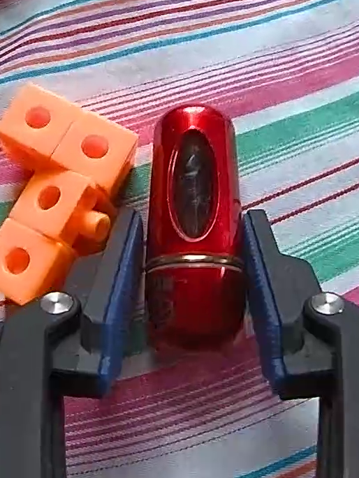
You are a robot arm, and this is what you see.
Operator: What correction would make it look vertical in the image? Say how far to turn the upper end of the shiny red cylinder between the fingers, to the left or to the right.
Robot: 0 deg.
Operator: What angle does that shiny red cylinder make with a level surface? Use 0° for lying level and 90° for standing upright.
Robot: 0 deg.
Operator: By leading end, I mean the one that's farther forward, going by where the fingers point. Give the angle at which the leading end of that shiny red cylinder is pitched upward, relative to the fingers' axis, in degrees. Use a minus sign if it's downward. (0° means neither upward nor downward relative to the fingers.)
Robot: 41
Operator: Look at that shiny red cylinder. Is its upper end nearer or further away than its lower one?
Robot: Further away.
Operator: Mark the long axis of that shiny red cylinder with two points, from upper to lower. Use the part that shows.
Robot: (195, 105) and (196, 349)
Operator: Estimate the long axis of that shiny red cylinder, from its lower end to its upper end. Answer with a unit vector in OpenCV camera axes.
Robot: (0.01, -0.96, 0.27)
